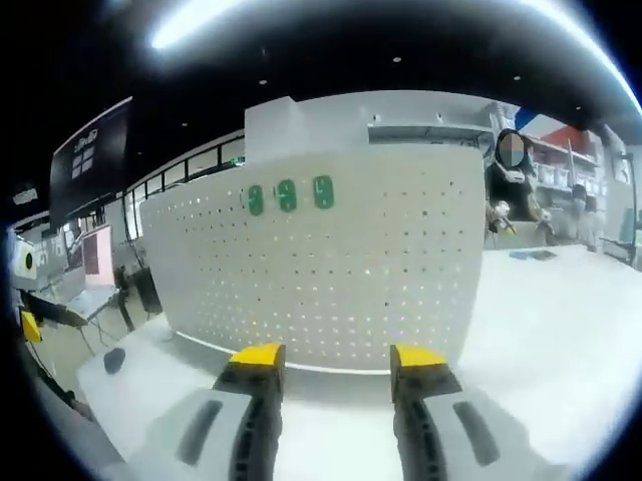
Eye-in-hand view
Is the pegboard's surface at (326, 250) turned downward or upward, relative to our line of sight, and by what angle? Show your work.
Normal (right, down, forward): [-0.25, 0.21, -0.94]
Result: down by 15 degrees

